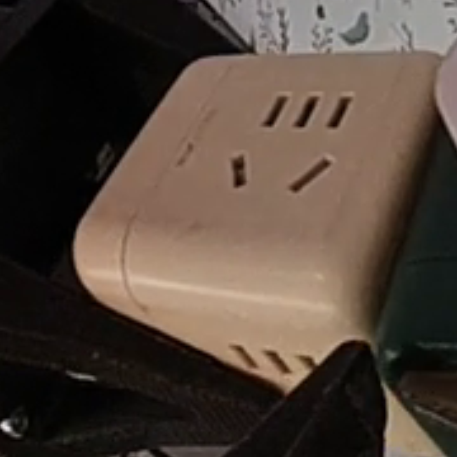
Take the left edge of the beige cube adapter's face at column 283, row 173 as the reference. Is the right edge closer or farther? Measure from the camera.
Closer
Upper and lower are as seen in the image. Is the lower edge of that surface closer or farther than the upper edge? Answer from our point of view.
Closer
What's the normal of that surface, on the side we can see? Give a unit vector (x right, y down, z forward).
x=-0.43, y=-0.62, z=-0.65
